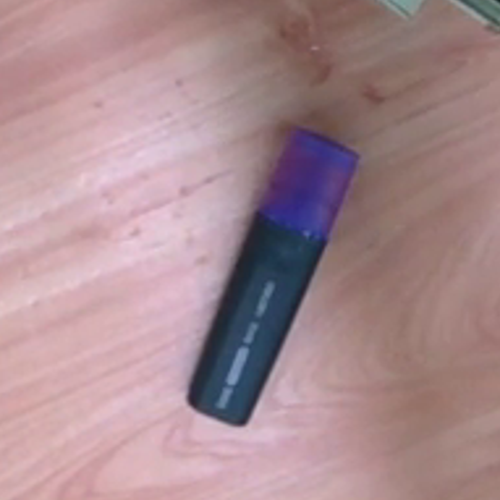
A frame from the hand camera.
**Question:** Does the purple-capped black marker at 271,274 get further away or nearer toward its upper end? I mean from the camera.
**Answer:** nearer

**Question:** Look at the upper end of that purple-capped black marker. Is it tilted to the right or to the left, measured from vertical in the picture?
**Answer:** right

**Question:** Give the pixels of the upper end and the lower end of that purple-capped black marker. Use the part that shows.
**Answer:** 326,139 and 212,418

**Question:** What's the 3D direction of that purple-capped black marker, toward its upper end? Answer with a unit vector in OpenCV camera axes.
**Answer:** (0.38, -0.89, -0.27)

